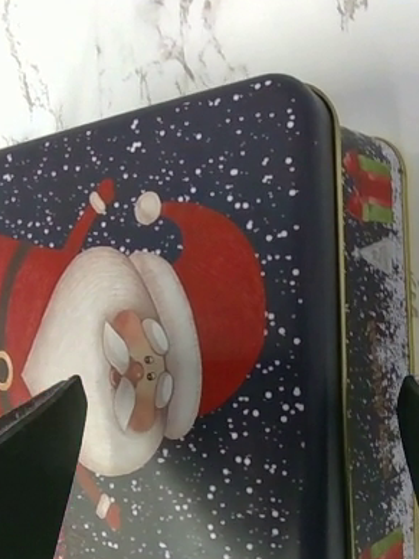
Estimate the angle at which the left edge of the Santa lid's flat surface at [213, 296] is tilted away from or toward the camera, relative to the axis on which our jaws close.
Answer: 33 degrees away
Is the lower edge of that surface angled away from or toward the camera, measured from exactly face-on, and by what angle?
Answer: 1 degree toward
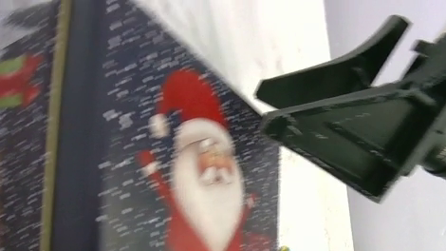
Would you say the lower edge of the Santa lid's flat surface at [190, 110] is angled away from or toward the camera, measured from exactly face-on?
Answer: Toward
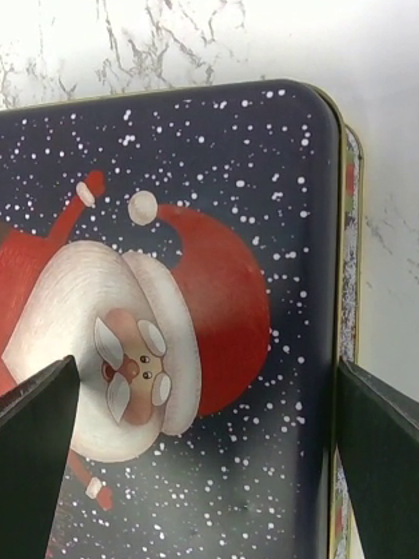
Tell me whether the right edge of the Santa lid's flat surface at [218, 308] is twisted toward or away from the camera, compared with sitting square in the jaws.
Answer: Toward
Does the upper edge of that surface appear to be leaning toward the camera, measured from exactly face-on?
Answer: Yes
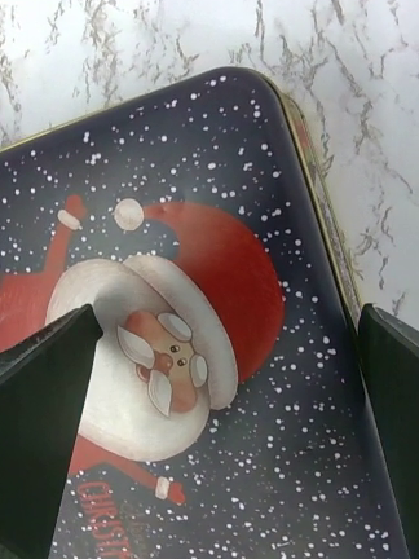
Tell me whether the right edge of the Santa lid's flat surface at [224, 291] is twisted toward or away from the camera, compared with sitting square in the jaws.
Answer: Toward
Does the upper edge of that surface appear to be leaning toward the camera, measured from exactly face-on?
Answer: Yes
